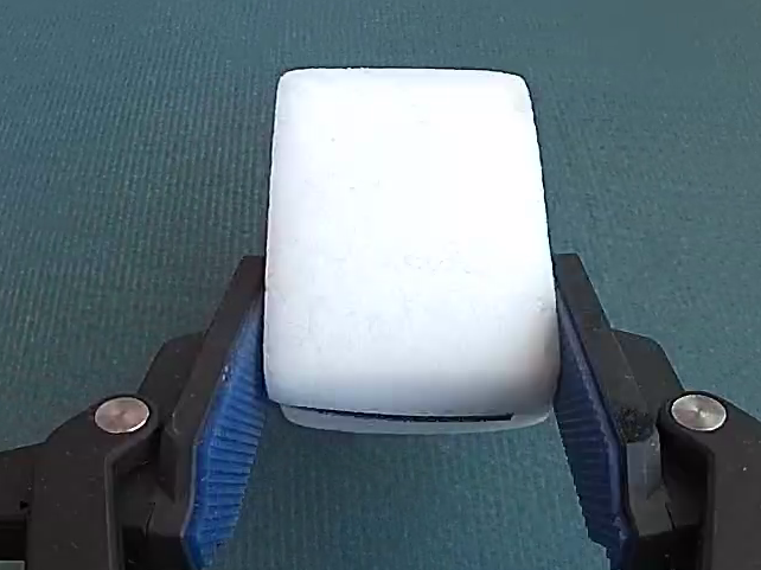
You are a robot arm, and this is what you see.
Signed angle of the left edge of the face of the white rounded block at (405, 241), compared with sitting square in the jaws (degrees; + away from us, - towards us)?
-5

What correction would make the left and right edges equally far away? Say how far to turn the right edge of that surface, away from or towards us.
Turn it towards us by 5 degrees

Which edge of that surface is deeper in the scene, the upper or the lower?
The upper edge

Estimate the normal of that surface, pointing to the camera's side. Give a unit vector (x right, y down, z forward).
(0.05, -0.39, -0.92)

